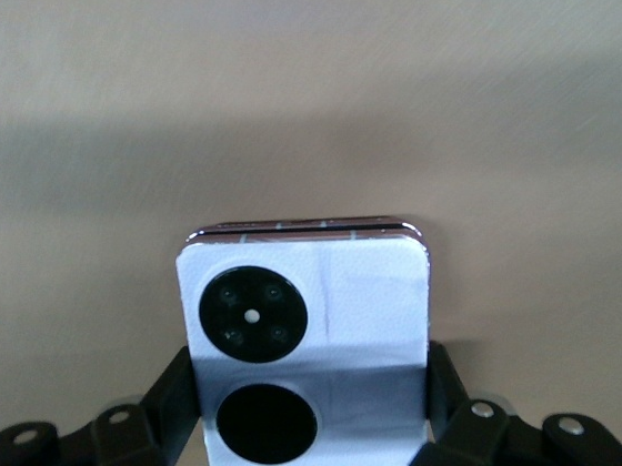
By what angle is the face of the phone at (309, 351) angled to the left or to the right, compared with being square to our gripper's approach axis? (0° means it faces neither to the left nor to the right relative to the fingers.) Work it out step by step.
Normal (right, down, forward): (-0.05, 0.31, -0.95)
Fingers: (0.06, -0.19, 0.98)
Result: 0°.
